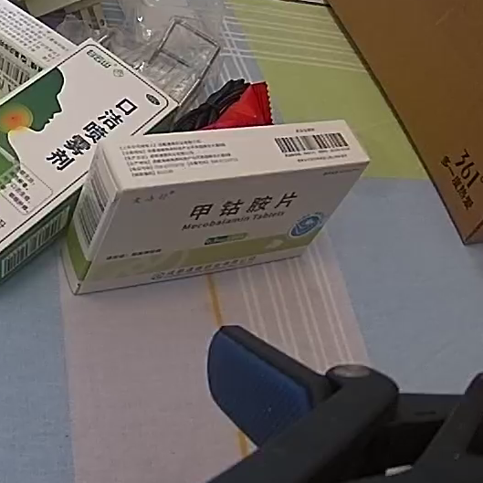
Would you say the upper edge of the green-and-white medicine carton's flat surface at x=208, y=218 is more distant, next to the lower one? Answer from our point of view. no
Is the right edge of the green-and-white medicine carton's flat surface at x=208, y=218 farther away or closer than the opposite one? farther away
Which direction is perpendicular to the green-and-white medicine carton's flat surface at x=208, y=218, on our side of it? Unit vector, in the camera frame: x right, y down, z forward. x=0.41, y=0.81, z=-0.43
